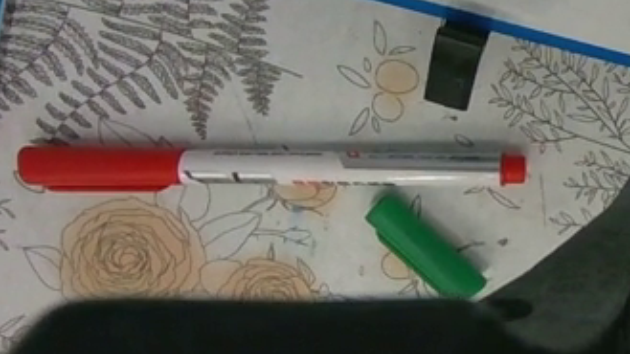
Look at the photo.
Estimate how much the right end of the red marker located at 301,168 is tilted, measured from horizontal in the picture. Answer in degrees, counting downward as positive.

0

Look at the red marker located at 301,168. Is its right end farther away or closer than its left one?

Closer

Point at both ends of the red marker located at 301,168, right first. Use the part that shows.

525,168 and 16,168

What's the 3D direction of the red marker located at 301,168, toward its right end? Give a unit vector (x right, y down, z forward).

(0.96, 0.03, -0.28)

